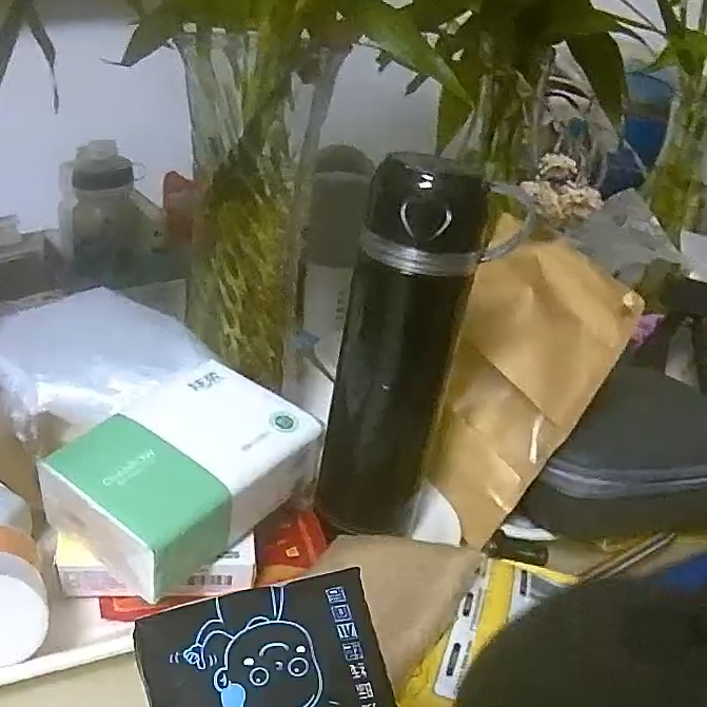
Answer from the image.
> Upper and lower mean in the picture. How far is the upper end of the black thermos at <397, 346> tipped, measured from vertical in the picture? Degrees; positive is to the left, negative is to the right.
-11
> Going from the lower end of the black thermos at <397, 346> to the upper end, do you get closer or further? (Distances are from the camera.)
Closer
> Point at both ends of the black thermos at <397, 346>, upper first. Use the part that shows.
<433, 155> and <360, 537>
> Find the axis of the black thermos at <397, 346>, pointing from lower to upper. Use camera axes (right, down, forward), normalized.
(0.14, -0.90, -0.42)
